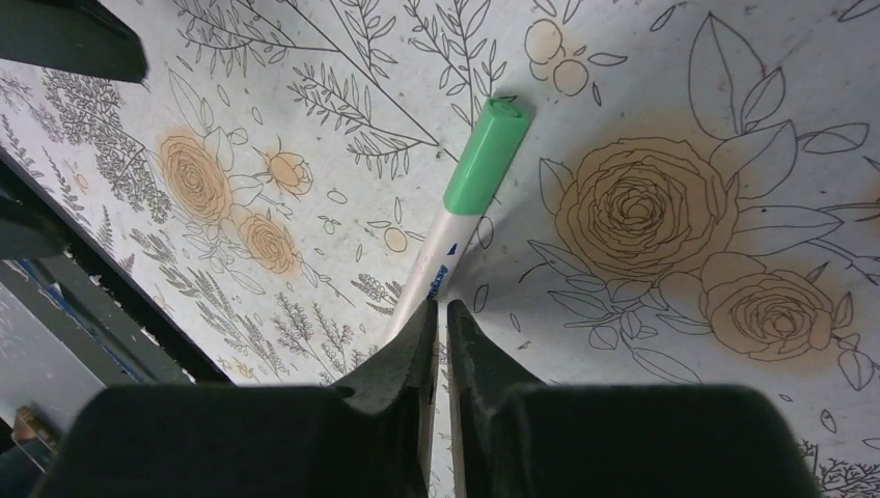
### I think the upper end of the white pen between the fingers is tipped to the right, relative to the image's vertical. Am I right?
yes

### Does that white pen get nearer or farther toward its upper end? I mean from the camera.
nearer

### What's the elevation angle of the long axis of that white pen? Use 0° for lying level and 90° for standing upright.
2°

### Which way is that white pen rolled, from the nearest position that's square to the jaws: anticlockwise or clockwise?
clockwise

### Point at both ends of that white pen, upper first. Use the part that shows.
column 516, row 106 and column 390, row 345

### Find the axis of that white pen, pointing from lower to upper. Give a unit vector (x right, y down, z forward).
(0.38, -0.72, -0.58)

